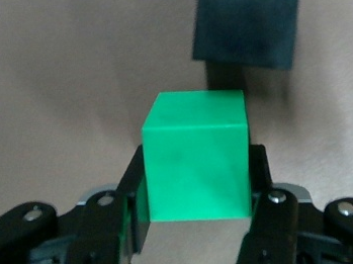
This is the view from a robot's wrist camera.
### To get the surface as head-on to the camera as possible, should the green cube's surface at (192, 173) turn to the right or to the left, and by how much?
turn it 5 degrees right

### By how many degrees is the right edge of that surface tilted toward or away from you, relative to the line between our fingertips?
0 degrees

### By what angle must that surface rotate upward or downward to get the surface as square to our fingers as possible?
turn it 3 degrees down

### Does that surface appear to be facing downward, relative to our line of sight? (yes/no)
yes

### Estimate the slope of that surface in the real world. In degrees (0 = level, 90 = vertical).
6 degrees

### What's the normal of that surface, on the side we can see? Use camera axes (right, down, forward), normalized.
(-0.12, 0.33, -0.93)

